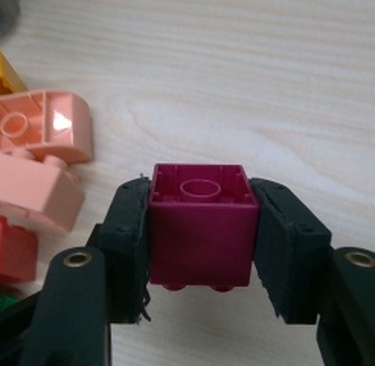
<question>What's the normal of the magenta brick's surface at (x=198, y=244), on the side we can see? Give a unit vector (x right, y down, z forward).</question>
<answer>x=-0.01, y=0.37, z=-0.93</answer>
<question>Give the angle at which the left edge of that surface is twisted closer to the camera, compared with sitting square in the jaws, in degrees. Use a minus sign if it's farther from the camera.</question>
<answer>-4</answer>
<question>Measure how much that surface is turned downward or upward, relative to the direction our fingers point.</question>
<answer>Down by 4 degrees</answer>
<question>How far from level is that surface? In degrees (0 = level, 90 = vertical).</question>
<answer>44 degrees</answer>
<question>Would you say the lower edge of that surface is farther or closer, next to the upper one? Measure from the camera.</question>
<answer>Farther</answer>
